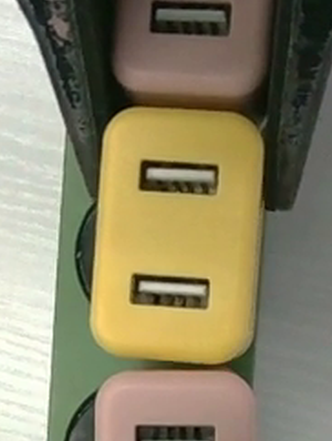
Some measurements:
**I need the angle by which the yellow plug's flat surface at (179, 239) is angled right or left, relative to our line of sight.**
left by 1 degree

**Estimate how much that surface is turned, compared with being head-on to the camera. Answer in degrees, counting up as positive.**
4

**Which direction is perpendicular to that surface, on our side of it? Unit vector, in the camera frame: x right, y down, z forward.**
[-0.04, -0.10, -0.99]

